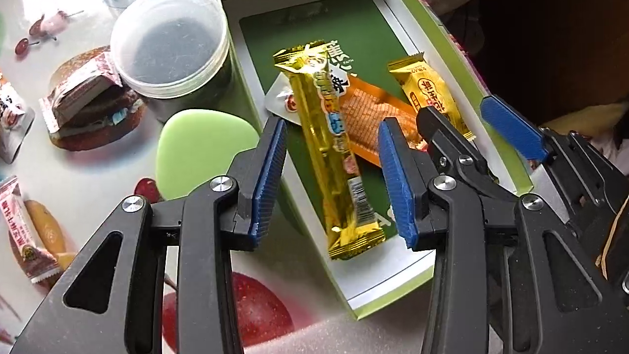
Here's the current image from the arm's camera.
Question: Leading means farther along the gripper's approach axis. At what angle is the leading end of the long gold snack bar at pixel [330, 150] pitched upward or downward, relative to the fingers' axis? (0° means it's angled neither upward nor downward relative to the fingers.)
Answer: 53° up.

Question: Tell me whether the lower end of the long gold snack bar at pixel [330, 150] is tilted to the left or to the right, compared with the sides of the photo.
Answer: Right.

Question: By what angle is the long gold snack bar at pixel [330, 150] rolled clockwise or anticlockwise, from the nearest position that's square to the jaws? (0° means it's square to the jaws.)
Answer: 19° anticlockwise.

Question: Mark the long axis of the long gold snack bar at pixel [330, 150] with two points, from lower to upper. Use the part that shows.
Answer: [361, 254] and [301, 45]

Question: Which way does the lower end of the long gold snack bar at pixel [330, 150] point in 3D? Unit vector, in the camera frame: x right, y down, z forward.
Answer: [0.26, 0.97, 0.03]

